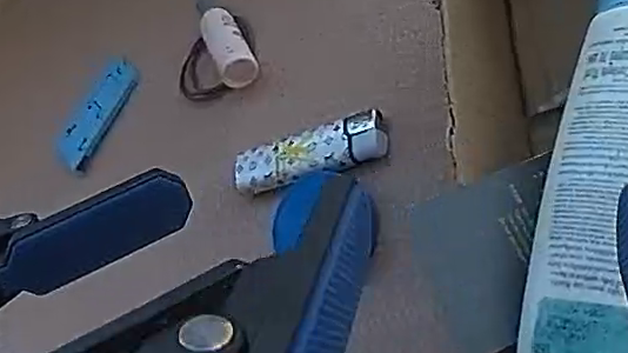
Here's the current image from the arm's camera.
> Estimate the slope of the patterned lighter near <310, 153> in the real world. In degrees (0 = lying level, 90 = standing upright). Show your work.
Ends: left <232, 177>; right <387, 127>
Axis, right to left (right, down, forward): x=-0.81, y=0.25, z=0.53
Up: x=-0.59, y=-0.31, z=-0.75
Result: 0 deg
